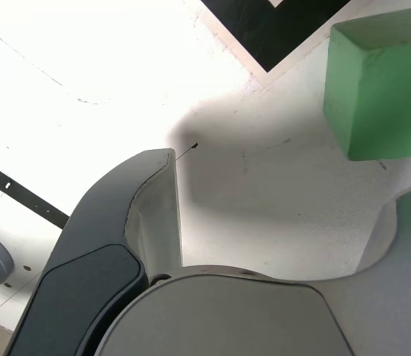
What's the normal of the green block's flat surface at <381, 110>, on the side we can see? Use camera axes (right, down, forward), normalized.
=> (-0.13, 0.63, -0.76)
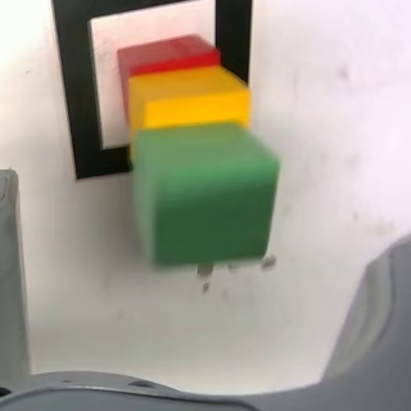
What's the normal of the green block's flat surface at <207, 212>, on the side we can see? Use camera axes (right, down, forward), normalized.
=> (0.25, 0.51, -0.82)
